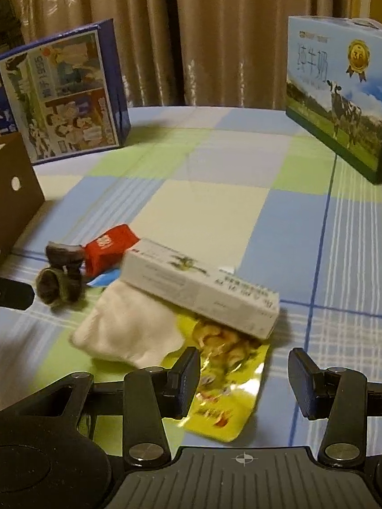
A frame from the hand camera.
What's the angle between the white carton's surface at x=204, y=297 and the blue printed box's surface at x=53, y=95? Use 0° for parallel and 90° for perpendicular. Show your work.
Normal (right, down, forward): (-0.21, 0.23, -0.95)
Other normal: (0.00, 0.72, -0.70)
Result: 34 degrees
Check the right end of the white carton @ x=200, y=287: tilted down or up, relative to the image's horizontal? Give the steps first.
Ends: right x=276, y=319; left x=124, y=255
Result: down
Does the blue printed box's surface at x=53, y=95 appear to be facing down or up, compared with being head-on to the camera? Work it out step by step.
Normal (right, down, forward): (0.00, 0.72, -0.70)
Result: down
